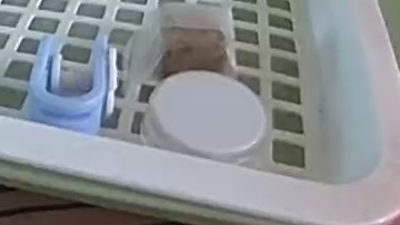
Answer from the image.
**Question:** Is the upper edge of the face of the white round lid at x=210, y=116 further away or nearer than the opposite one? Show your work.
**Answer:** Normal (right, down, forward): (0.18, -0.74, -0.65)
Result: Further away.

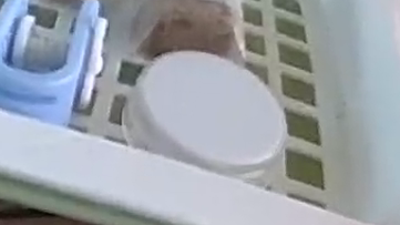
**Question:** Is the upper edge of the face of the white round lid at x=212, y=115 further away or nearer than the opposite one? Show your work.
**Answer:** Normal (right, down, forward): (0.30, -0.70, -0.65)
Result: Further away.

